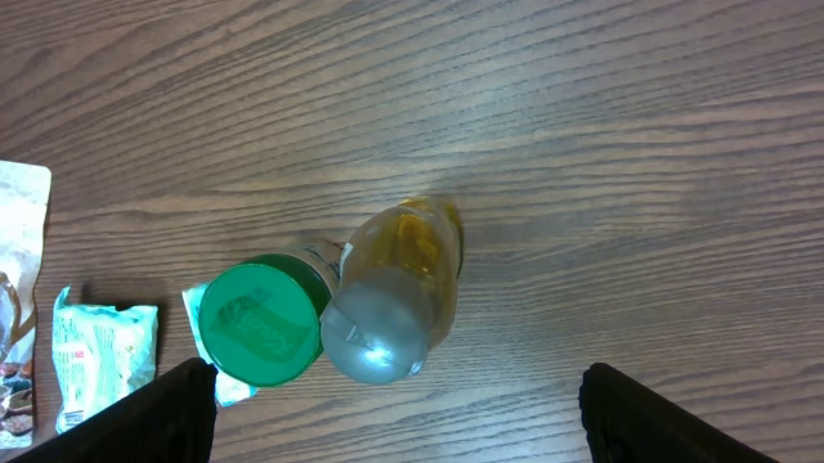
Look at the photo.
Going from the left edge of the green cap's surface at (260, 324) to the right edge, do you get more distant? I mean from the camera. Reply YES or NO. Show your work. Normal (right, down, forward): [-0.13, 0.12, -0.98]
Result: NO
